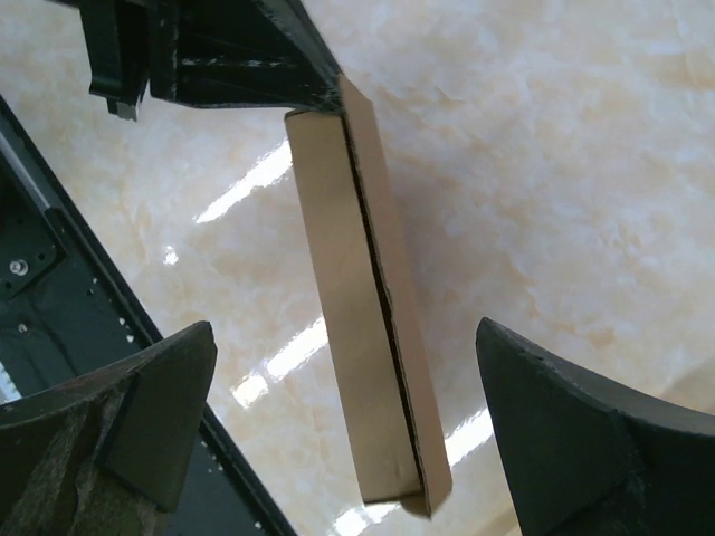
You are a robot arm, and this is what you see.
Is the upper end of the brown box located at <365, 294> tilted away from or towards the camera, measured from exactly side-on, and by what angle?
away from the camera by 5 degrees
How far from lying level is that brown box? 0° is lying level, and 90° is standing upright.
2 degrees
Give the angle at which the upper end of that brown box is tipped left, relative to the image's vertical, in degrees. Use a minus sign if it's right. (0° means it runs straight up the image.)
12
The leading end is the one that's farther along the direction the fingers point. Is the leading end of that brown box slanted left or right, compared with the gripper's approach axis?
left
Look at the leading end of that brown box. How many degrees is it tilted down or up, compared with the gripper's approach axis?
up by 32 degrees
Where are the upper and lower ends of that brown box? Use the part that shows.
<321, 81> and <412, 518>
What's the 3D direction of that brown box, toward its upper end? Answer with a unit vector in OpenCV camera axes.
(-0.20, -0.97, 0.13)
